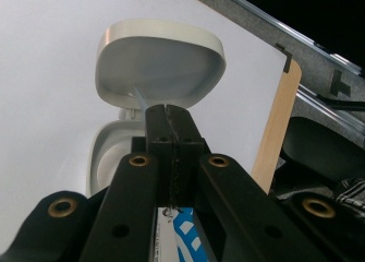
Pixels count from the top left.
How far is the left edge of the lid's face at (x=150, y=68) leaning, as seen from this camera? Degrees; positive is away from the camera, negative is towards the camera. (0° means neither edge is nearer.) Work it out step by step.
Normal (right, down, forward): x=0.10, y=0.93, z=-0.34
Result: -6

